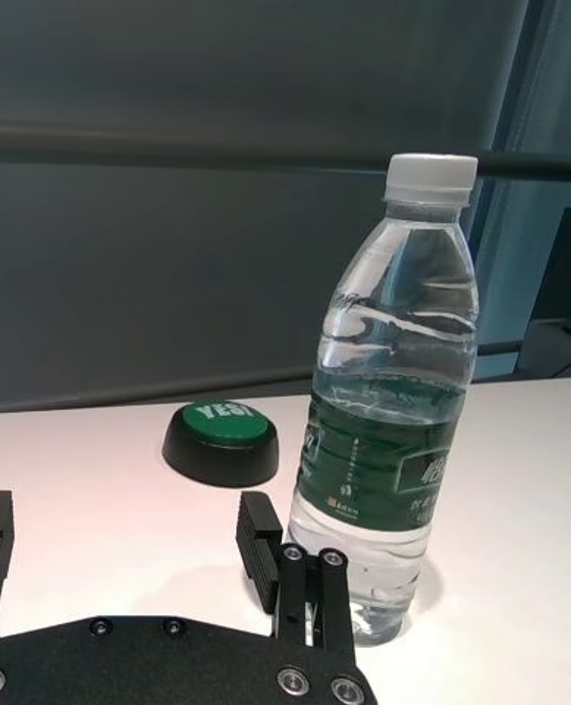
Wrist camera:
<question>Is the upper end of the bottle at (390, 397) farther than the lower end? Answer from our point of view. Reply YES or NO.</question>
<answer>NO</answer>
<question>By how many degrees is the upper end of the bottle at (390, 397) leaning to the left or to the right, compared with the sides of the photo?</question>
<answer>to the right by 9 degrees</answer>
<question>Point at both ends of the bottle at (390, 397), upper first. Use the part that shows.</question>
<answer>(428, 154) and (350, 640)</answer>
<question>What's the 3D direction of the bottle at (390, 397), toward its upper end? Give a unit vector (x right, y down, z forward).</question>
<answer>[0.11, -0.98, -0.19]</answer>
